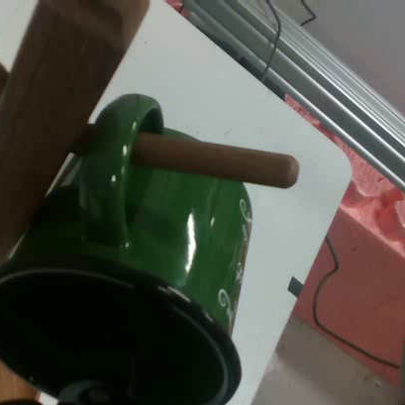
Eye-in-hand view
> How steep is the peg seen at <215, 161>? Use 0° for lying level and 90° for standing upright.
31°
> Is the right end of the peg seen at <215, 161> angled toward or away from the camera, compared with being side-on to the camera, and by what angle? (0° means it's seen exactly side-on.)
12° toward
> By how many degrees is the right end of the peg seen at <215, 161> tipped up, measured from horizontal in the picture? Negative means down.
-9
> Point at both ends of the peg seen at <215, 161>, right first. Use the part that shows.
<298, 175> and <133, 147>
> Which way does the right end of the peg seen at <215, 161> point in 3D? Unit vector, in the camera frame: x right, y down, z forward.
x=0.96, y=0.18, z=-0.21
